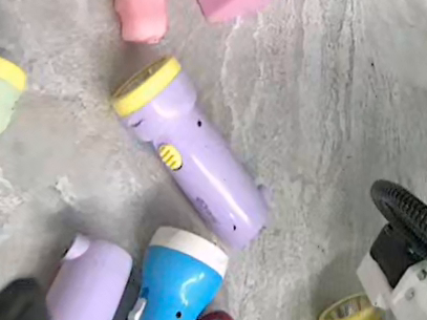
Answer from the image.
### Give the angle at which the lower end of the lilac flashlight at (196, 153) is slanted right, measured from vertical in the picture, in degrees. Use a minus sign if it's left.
35

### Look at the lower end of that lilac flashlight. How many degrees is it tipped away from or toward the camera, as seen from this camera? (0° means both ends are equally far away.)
19° away

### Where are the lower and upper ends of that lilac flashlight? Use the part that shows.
(254, 237) and (139, 71)

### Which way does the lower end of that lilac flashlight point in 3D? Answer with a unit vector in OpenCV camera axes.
[0.58, 0.75, 0.33]

